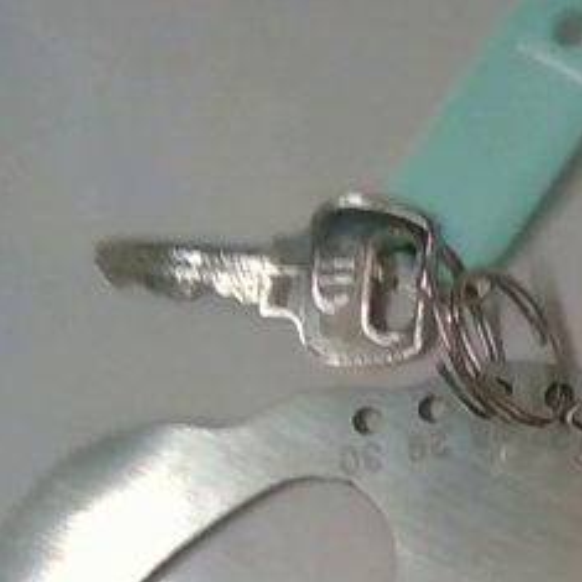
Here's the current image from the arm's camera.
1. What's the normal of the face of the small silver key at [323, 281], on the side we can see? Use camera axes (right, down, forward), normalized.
[-0.36, -0.39, -0.85]
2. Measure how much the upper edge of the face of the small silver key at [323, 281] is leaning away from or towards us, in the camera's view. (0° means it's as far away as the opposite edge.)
25° away
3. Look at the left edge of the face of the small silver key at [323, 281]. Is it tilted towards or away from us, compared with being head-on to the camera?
Away
